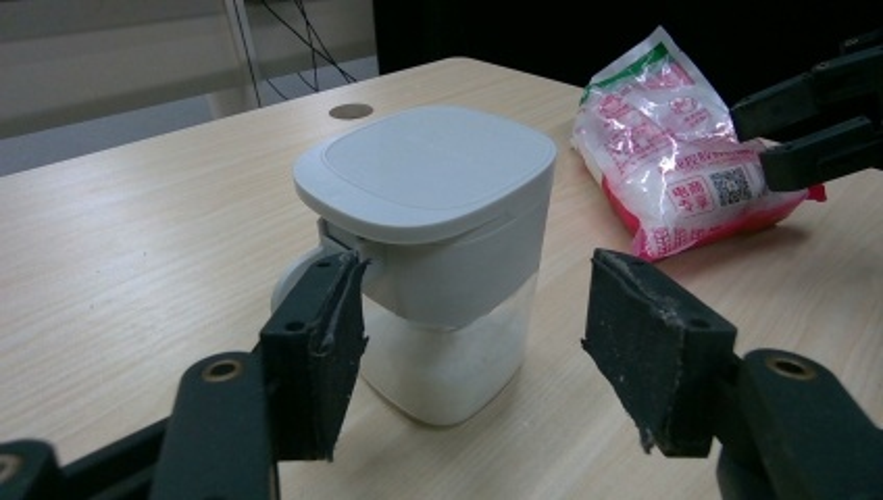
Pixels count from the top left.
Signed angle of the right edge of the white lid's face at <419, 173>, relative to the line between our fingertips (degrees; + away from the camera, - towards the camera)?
-1
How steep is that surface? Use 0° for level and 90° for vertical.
2 deg
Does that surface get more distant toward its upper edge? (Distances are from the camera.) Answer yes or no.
Yes
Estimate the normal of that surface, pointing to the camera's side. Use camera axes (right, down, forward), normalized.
x=-0.03, y=-0.77, z=-0.64
